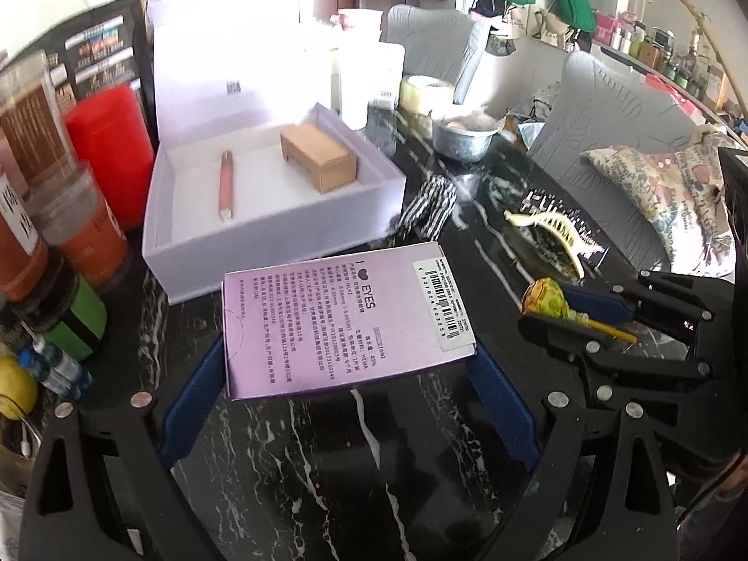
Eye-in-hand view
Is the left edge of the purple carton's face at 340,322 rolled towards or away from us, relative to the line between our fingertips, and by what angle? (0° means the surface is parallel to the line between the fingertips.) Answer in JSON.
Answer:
{"direction": "none", "degrees": 0}
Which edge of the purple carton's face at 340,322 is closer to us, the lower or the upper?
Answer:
lower
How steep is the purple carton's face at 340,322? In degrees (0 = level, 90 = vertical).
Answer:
13°
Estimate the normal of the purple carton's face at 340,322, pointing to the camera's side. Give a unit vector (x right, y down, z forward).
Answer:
[0.09, -0.41, -0.91]
